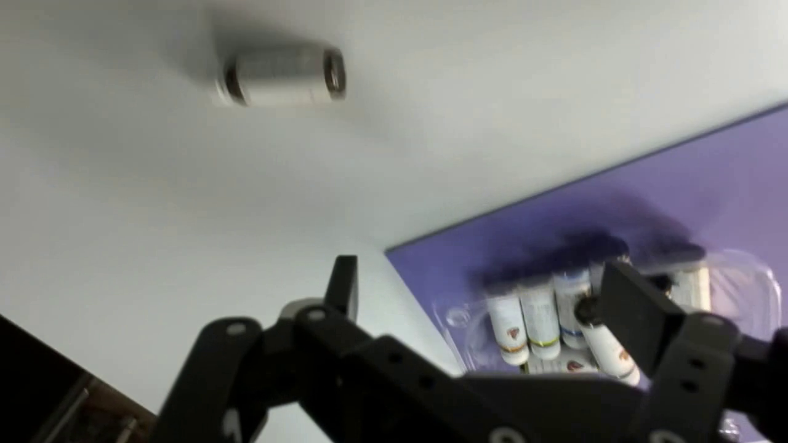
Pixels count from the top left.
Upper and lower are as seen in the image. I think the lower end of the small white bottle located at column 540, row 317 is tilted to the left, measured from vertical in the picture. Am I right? no
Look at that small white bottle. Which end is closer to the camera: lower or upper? upper
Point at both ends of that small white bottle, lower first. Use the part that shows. column 547, row 359 and column 534, row 276
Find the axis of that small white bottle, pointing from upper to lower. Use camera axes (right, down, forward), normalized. [0.29, 0.77, 0.57]
